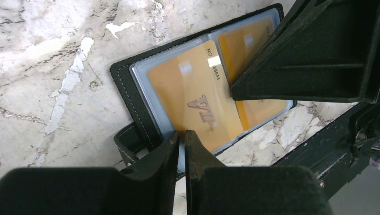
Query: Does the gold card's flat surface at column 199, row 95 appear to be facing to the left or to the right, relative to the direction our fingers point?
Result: right
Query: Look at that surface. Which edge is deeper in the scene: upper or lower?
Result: lower
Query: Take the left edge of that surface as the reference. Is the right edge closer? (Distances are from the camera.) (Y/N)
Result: N
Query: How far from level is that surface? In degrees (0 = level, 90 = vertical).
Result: 3°
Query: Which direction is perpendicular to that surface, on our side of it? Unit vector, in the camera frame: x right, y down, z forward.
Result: (0.39, 0.21, -0.89)
